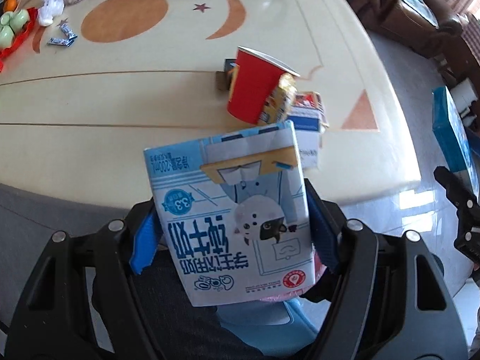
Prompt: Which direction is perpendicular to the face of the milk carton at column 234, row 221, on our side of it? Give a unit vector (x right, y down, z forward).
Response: x=0.05, y=0.16, z=-0.99

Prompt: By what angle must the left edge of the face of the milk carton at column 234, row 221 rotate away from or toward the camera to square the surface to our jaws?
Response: Turn it 1 degree away from the camera

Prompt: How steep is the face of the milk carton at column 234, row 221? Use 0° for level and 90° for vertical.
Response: 21 degrees

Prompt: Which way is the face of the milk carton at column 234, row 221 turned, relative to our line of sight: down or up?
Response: Down

